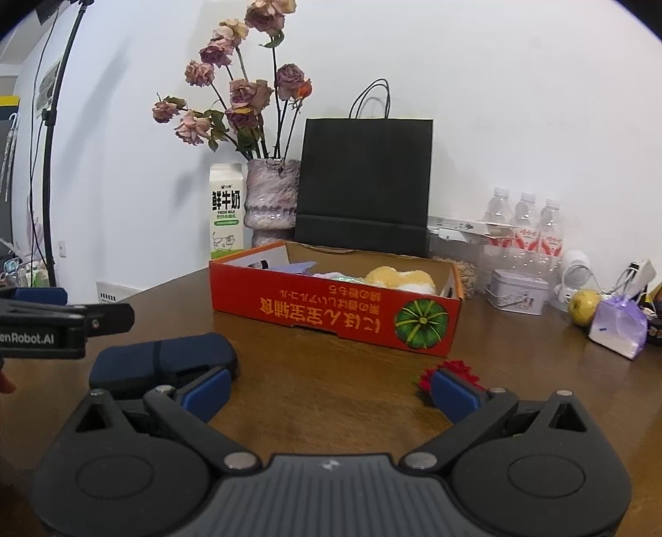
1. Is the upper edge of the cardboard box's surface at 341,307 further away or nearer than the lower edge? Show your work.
Normal (right, down, forward): x=-0.34, y=0.23, z=-0.91
Result: Nearer.
